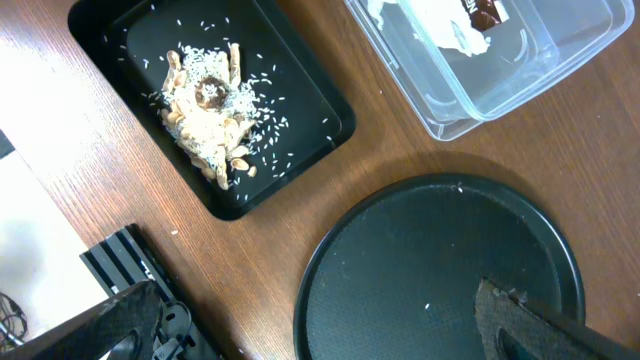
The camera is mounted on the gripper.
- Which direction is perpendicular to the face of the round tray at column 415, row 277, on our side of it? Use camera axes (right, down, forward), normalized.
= (0.07, 0.06, -1.00)
